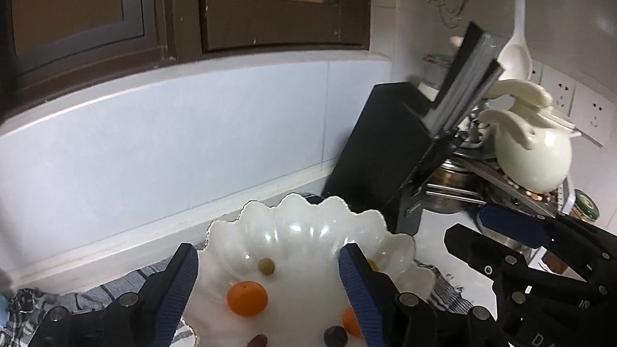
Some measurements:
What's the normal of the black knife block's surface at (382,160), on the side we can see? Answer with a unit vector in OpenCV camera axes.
(-0.79, 0.26, -0.55)

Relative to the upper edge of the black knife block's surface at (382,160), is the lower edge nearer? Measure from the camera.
nope

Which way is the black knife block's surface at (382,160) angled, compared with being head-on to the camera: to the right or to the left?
left

